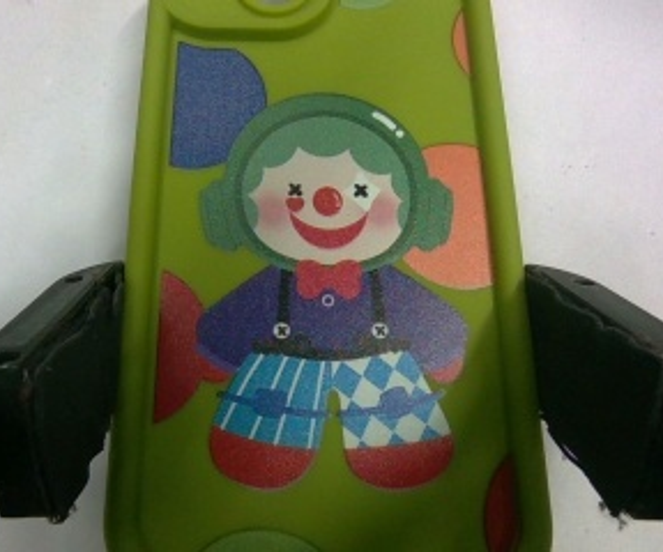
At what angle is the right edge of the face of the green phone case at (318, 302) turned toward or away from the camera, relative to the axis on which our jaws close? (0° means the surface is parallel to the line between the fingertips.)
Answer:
toward by 1°
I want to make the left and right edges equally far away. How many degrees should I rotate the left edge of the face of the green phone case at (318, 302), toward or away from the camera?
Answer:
turn it away from the camera by 4°
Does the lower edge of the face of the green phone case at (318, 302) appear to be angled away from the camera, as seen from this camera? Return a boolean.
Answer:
false
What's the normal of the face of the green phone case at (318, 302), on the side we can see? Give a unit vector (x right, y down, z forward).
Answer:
(0.10, -0.23, -0.97)
